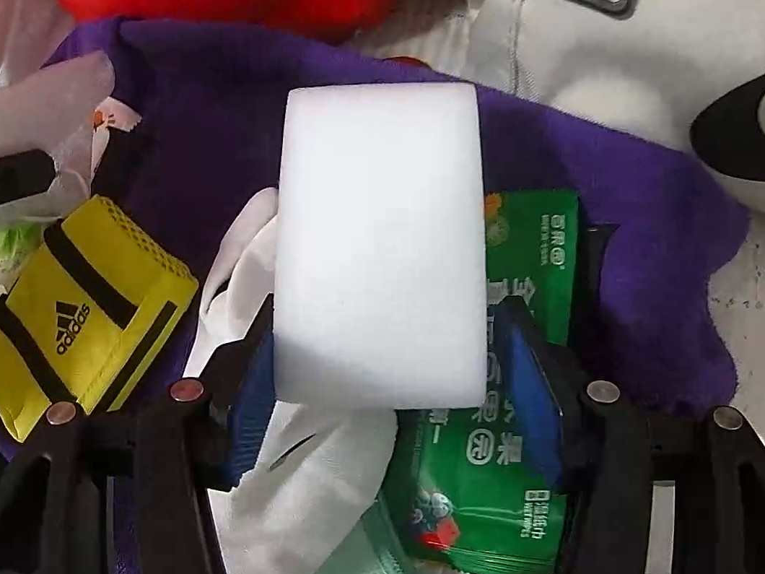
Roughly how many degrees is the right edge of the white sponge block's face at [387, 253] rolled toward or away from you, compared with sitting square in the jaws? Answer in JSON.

{"direction": "toward", "degrees": 2}

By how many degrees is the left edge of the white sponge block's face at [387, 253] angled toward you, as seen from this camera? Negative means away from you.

-3

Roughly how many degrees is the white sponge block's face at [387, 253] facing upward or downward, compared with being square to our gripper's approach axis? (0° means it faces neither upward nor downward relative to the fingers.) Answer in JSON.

{"direction": "up", "degrees": 29}

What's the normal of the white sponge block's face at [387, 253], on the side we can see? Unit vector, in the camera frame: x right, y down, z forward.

[-0.06, -0.02, -1.00]

